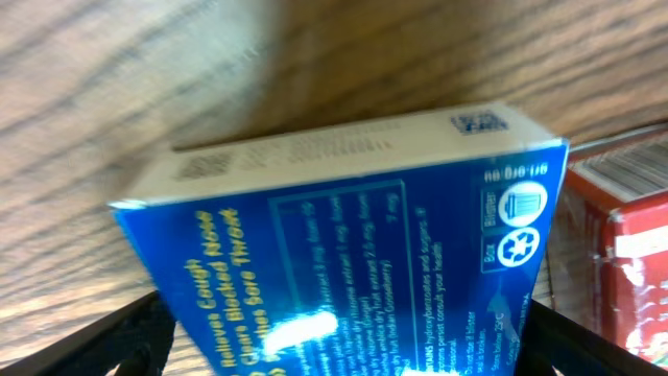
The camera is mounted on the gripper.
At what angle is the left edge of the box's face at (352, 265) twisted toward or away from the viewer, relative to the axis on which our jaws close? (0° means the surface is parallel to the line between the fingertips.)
Toward the viewer by 1 deg.

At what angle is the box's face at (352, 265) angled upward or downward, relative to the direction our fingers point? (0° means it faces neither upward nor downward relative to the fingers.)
Upward by 1 deg.

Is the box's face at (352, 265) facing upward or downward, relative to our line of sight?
Downward.

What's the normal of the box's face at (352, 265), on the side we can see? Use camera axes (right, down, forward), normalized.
[0.02, 0.40, -0.91]

